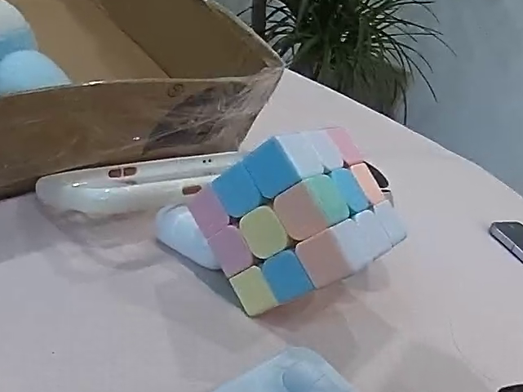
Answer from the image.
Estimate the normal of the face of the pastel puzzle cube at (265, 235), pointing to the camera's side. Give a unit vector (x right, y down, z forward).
(-0.56, 0.20, -0.80)
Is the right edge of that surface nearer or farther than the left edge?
Nearer
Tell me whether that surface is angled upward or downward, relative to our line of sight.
Downward
